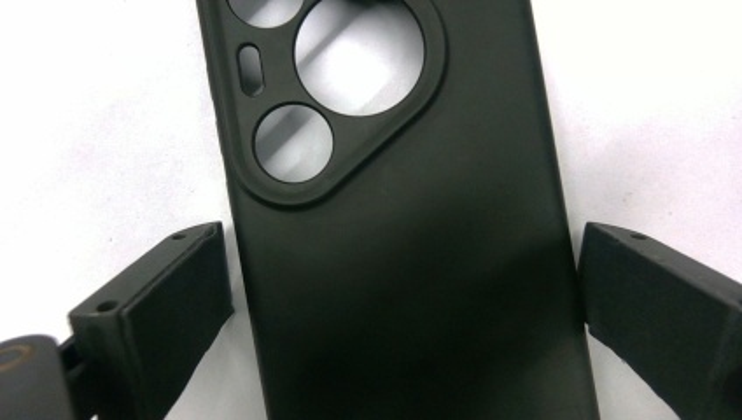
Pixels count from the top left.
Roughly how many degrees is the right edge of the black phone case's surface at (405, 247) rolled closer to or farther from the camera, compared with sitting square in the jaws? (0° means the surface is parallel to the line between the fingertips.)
0 degrees.
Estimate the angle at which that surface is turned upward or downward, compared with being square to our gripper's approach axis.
18 degrees up.
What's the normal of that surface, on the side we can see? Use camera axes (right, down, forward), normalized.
(0.01, 0.00, -1.00)
